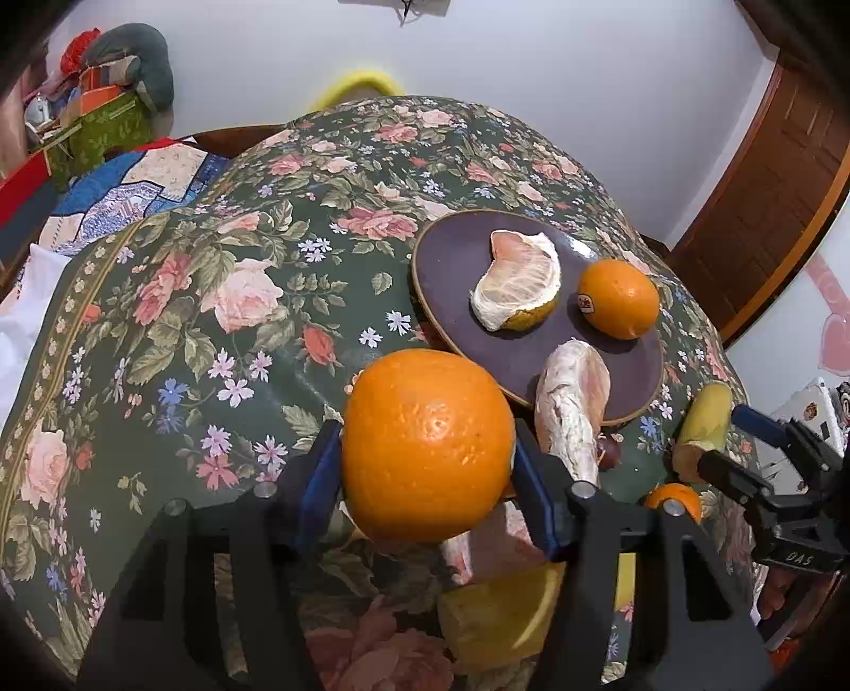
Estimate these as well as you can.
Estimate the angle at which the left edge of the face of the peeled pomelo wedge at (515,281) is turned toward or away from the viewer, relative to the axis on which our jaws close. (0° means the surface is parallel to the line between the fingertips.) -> 4 degrees away
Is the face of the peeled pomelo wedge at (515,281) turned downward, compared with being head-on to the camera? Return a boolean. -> false
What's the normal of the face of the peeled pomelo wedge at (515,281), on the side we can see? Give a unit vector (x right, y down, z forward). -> (-0.06, -0.67, -0.74)
